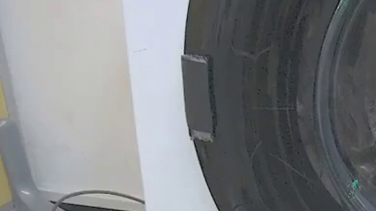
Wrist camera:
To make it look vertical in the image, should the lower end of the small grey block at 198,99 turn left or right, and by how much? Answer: turn it left by 5 degrees
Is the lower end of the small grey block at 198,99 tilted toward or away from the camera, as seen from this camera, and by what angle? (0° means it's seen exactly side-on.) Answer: away by 13 degrees
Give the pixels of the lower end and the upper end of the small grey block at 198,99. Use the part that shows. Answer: 202,142 and 195,53
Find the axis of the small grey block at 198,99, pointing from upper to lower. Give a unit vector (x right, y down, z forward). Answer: (0.05, 0.97, 0.23)
